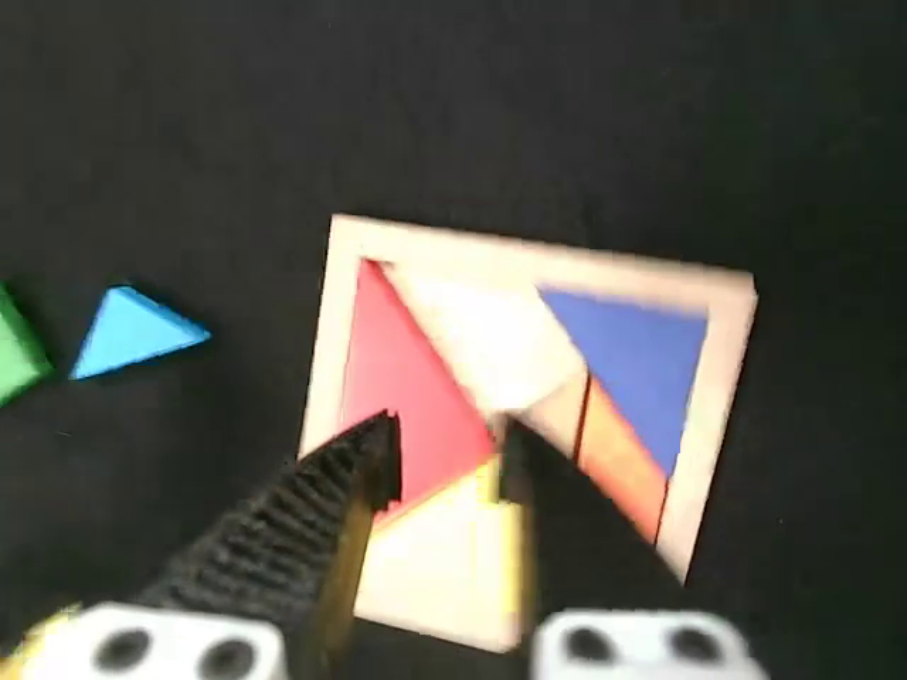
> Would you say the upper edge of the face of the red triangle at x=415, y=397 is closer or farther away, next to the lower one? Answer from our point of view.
closer
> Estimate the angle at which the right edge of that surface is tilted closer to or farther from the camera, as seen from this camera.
12° closer to the camera
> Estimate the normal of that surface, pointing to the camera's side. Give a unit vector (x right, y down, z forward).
[-0.14, 0.19, -0.97]
